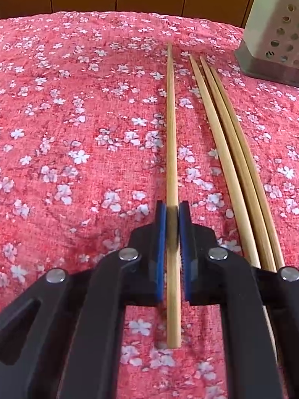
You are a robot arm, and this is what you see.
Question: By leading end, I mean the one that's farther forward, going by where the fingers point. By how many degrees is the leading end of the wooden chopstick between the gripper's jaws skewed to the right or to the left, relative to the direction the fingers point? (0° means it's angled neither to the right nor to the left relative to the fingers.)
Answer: 1 deg left

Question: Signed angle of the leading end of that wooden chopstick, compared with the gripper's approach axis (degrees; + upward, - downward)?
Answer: 37

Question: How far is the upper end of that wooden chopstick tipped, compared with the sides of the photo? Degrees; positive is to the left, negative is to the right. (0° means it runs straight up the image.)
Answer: 1

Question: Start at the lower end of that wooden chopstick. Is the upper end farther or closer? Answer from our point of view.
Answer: farther

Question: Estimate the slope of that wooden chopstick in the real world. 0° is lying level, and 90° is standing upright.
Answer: 1 deg

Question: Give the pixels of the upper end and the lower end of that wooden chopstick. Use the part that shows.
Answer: [169, 42] and [174, 348]

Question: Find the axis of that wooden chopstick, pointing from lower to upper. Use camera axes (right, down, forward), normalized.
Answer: (0.04, -0.90, 0.44)

